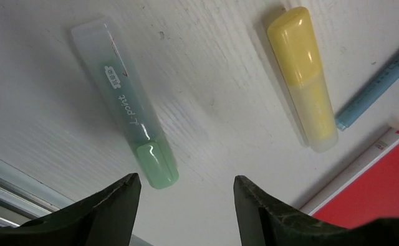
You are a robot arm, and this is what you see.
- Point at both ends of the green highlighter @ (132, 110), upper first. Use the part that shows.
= (87, 22) and (170, 185)
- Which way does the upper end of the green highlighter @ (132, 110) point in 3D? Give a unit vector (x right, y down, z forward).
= x=-0.29, y=-0.83, z=-0.48
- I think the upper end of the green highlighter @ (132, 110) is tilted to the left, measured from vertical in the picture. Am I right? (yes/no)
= Yes.
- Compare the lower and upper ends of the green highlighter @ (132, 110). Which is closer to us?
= Upper.
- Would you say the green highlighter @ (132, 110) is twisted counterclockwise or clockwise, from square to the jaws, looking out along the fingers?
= CCW.
